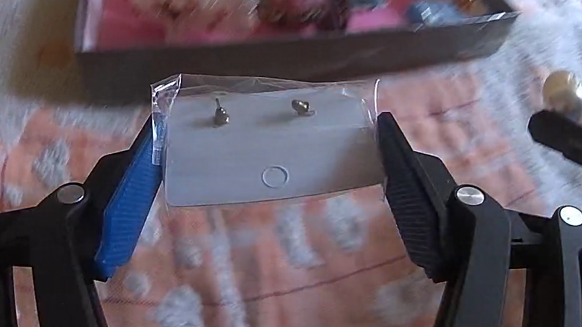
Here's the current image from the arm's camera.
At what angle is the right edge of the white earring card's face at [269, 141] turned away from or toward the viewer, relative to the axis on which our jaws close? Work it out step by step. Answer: Normal (right, down, forward): x=0.05, y=-0.29, z=-0.95
Line between the fingertips: x=1.00, y=-0.01, z=0.07
Result: Toward by 1°.
